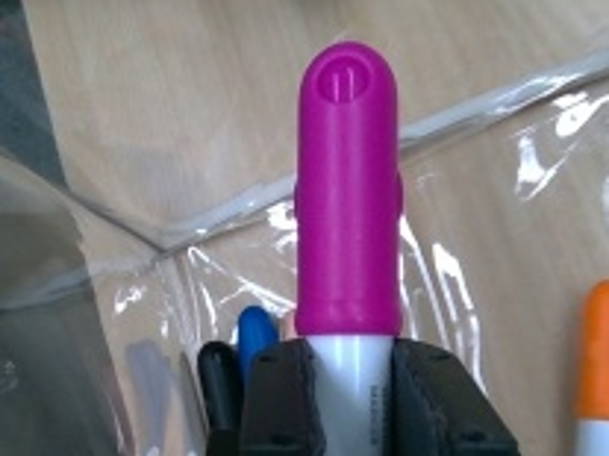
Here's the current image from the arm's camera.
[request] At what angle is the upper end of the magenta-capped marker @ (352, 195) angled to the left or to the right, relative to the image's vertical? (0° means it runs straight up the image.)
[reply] 3 degrees right
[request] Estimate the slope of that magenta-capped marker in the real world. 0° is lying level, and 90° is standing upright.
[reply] 7 degrees
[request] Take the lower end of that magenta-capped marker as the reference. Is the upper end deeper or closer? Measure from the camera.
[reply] deeper
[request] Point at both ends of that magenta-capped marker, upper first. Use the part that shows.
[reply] (359, 42) and (346, 335)
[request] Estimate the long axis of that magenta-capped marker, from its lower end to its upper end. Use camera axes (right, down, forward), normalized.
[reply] (0.04, -0.98, 0.17)
